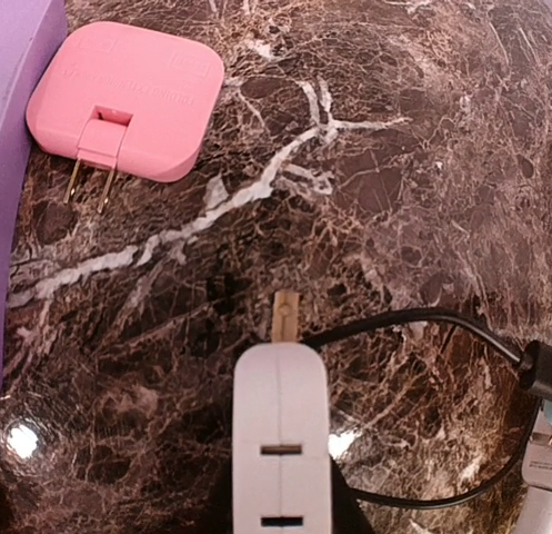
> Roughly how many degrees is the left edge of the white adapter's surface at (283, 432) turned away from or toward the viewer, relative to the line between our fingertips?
3 deg toward.
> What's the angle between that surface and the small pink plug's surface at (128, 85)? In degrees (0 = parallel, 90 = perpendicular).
22 deg.
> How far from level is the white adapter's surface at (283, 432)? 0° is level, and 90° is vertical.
20 deg.
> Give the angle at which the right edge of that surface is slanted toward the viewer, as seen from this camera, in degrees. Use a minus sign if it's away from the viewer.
-2
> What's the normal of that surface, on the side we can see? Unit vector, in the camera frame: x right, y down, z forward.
[0.02, -0.41, -0.91]
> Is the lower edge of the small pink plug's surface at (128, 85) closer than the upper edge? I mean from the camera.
Yes.
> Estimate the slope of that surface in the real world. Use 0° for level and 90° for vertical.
3 deg.
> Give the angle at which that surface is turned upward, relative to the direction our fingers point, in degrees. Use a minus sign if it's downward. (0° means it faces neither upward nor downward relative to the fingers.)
31
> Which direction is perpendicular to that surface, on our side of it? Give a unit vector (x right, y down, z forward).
[0.29, -0.13, -0.95]
